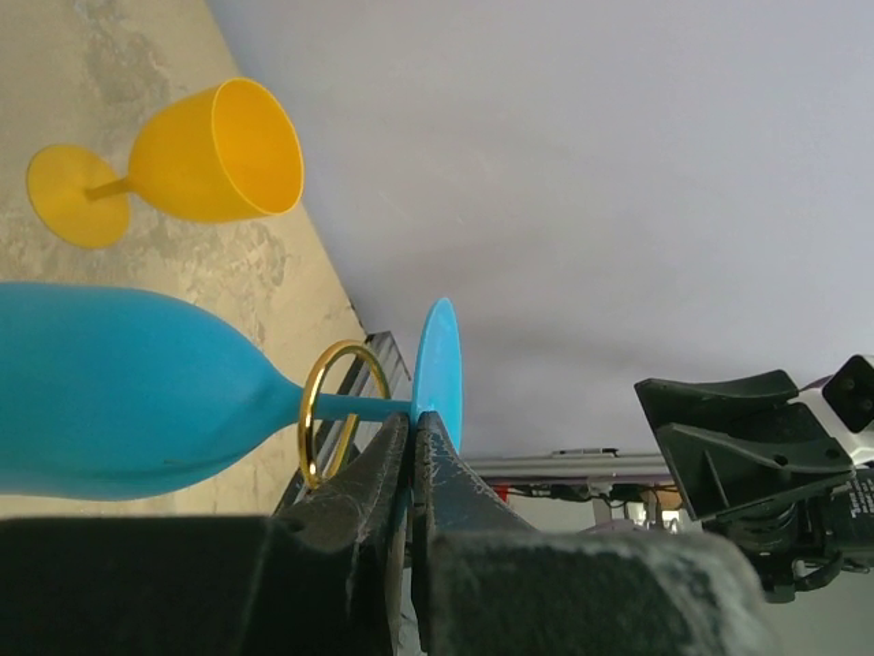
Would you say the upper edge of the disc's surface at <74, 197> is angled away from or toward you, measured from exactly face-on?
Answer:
away
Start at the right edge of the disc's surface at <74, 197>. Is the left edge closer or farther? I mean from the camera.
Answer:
closer
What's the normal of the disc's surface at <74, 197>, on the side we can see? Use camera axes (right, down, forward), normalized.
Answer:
[0.92, -0.11, -0.38]
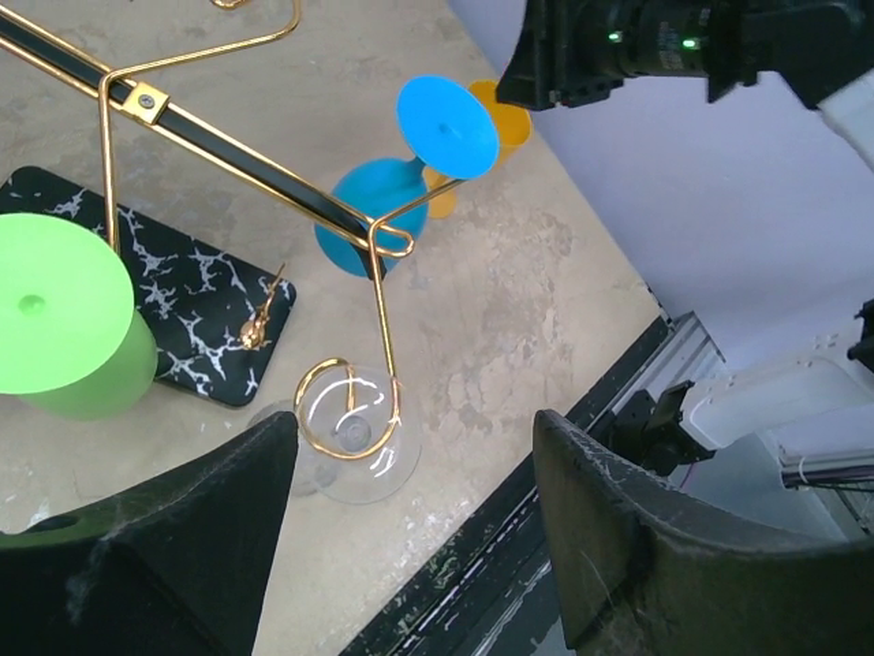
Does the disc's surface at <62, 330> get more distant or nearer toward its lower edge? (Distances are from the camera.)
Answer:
nearer
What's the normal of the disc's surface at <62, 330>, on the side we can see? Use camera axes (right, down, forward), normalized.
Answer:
[0.38, -0.23, -0.90]
